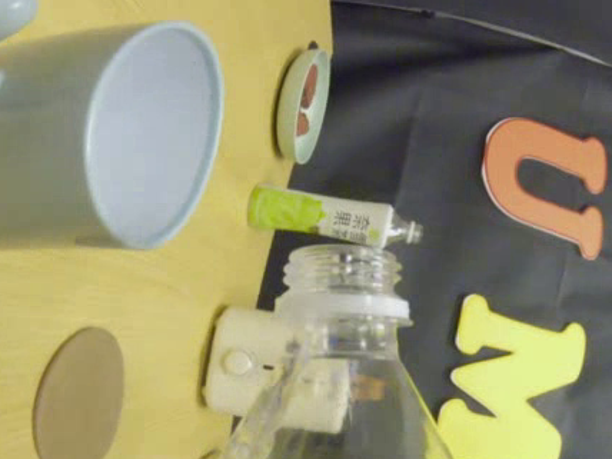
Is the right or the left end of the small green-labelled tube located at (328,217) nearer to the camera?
the right end
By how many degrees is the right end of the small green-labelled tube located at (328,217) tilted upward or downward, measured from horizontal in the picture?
10° downward
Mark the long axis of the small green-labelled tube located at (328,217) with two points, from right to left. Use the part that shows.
(406,233) and (248,205)
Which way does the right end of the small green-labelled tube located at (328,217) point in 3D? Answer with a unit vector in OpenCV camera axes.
[0.96, 0.20, -0.20]
